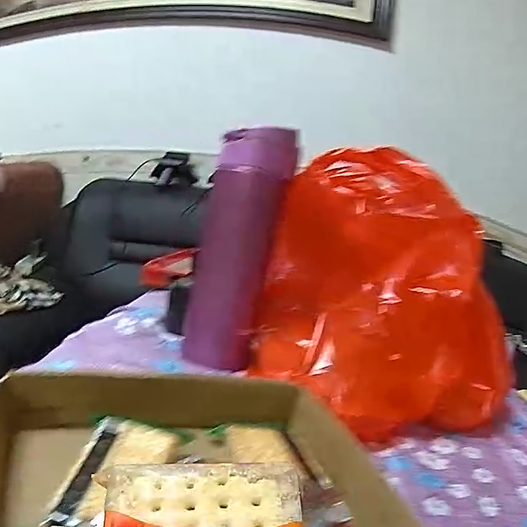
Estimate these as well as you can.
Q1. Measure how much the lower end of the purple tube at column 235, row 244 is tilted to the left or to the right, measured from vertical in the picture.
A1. 13° left

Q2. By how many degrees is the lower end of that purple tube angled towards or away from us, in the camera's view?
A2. 0°

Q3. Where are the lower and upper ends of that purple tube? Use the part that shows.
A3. column 207, row 368 and column 263, row 122

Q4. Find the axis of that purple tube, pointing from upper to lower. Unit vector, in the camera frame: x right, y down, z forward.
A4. [-0.23, 0.97, 0.02]

